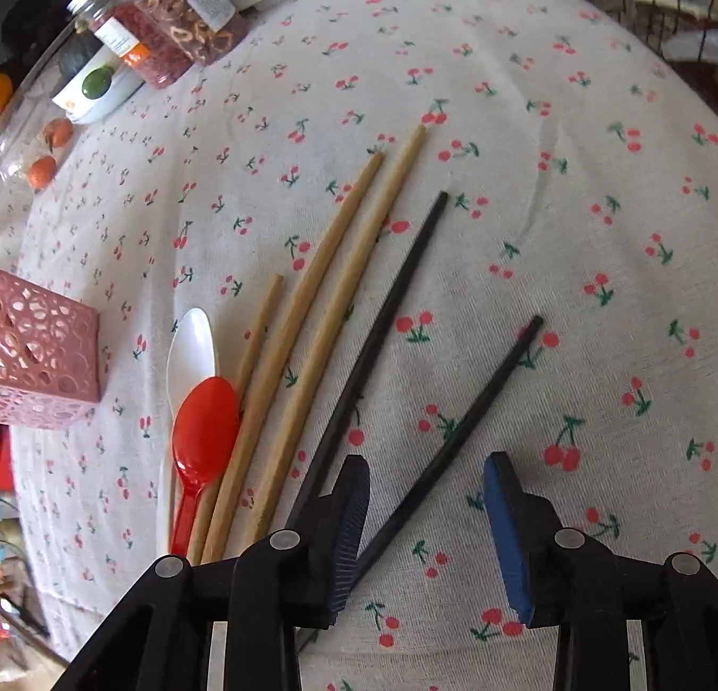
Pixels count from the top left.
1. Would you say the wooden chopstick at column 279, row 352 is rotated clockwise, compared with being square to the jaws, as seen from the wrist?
Yes
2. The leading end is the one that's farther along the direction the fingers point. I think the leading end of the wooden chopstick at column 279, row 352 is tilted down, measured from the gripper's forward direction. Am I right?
No
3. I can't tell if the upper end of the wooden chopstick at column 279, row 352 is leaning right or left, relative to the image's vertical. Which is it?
Right
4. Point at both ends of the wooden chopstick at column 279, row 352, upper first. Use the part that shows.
column 379, row 151 and column 208, row 564
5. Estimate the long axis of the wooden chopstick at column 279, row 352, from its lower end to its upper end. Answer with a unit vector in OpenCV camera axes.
(0.39, -0.92, 0.08)
